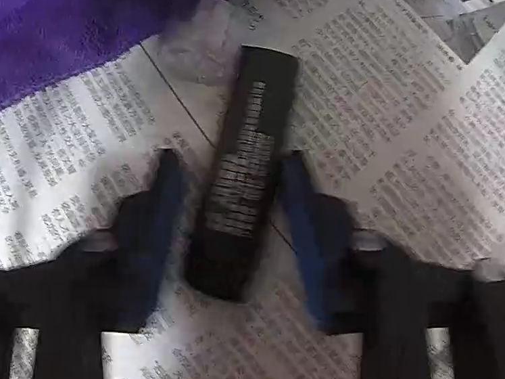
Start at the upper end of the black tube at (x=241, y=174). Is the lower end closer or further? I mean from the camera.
Closer.
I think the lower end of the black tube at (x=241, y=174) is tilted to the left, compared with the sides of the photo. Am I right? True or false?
True.
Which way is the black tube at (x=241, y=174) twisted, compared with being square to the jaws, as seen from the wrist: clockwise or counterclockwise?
Clockwise.
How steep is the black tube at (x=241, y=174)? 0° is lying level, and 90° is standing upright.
1°.
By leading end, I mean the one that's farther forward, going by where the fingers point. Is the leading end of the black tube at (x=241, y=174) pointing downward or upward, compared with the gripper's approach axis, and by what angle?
Upward by 48°.
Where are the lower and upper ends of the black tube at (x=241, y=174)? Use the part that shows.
(x=210, y=297) and (x=270, y=49)
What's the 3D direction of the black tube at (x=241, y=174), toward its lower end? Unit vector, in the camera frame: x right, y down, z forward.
(-0.22, 0.96, -0.16)
